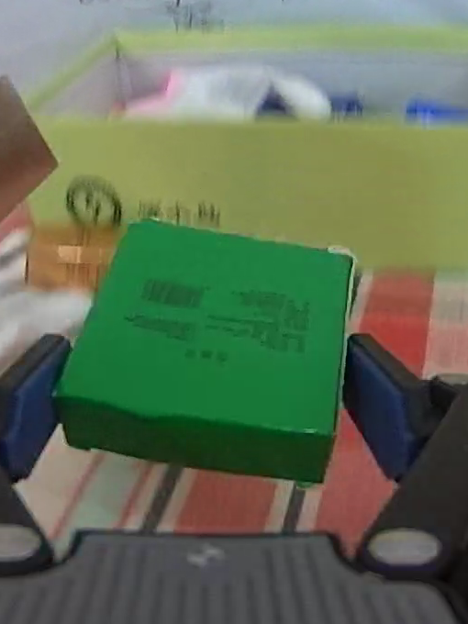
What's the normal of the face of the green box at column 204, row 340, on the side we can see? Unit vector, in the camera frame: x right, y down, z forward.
[0.05, -0.66, -0.75]

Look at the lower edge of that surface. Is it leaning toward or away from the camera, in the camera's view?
toward

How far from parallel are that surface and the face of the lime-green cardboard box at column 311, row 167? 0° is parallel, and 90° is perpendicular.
85°

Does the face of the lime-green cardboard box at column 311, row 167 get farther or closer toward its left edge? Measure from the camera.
farther

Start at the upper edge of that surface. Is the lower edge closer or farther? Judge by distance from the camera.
farther

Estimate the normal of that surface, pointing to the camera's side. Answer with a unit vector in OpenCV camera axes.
[-0.25, 0.66, -0.71]

